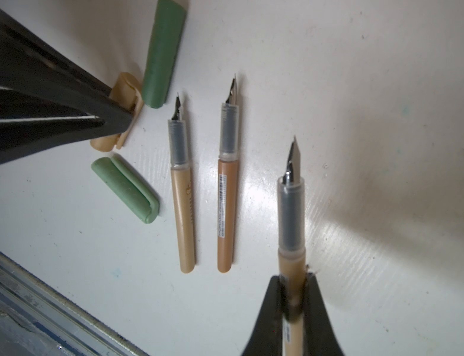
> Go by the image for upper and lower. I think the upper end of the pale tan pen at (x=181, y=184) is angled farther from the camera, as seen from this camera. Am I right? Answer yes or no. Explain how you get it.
Ends: upper (x=174, y=96); lower (x=189, y=272)
Axis, lower to upper (right, down, forward): (-0.01, -0.95, -0.32)
Result: no
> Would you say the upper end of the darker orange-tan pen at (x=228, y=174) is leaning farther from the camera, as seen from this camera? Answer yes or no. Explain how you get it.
Ends: upper (x=231, y=76); lower (x=225, y=272)
Axis, lower to upper (right, down, forward): (0.03, -0.95, -0.31)
Result: no
